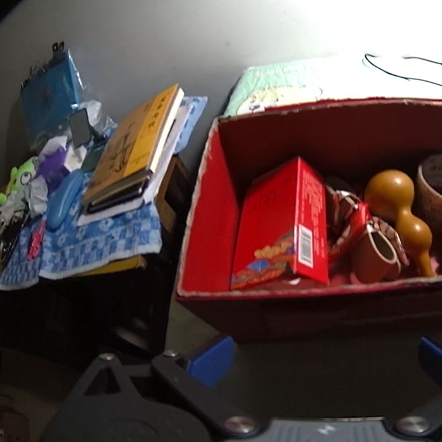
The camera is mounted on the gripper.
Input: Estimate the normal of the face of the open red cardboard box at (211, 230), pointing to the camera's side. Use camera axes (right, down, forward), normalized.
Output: (0.94, -0.11, -0.33)
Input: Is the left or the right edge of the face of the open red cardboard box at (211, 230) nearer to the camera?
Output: The left edge
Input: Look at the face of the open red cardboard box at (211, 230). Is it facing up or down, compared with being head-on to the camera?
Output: Up
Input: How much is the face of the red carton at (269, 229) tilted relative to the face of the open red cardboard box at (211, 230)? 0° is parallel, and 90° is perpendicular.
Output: 59 degrees
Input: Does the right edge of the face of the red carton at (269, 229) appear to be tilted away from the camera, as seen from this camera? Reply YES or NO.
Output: NO
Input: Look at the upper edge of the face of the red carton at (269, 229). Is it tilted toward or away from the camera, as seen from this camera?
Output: Away from the camera
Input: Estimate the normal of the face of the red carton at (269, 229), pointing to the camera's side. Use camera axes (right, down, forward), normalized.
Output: (-0.76, -0.45, -0.47)
